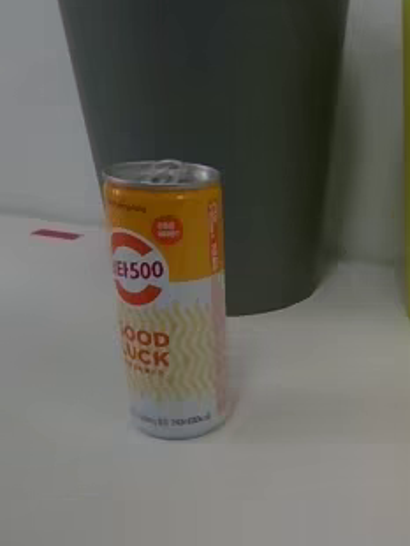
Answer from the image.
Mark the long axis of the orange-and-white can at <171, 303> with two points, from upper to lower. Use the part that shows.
<161, 160> and <180, 439>
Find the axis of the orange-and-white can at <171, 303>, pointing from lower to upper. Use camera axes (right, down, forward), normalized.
x=-0.02, y=-0.95, z=-0.32
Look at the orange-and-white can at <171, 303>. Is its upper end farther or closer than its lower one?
Closer.
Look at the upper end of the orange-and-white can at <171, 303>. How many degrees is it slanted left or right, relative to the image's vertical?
Left by 4 degrees.
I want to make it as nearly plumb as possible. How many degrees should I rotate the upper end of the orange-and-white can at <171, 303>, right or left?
Turn it left by 1 degree.
